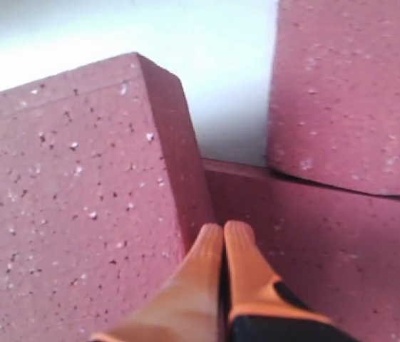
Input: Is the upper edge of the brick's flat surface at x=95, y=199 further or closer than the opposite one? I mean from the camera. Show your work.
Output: Normal (right, down, forward): (-0.17, 0.14, -0.97)
Result: Closer
